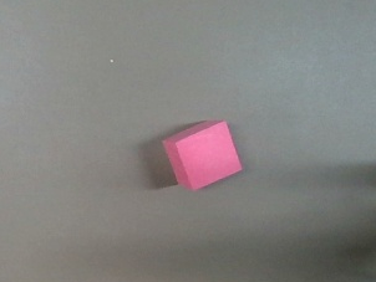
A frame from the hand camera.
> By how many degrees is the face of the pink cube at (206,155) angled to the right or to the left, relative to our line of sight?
Right by 18 degrees.
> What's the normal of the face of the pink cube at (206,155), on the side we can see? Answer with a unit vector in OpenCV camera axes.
x=0.27, y=0.04, z=-0.96
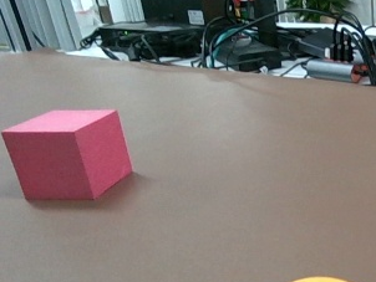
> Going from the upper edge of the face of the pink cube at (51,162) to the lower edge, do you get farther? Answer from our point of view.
Yep.
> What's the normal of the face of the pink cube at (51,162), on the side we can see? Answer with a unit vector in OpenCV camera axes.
x=-0.40, y=0.34, z=-0.85
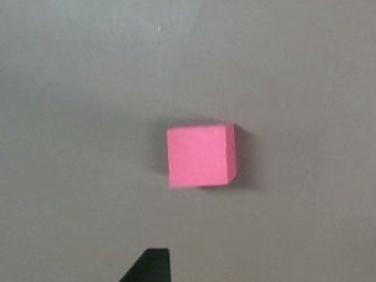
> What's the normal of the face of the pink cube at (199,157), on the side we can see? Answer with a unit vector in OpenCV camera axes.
x=-0.25, y=0.08, z=-0.97
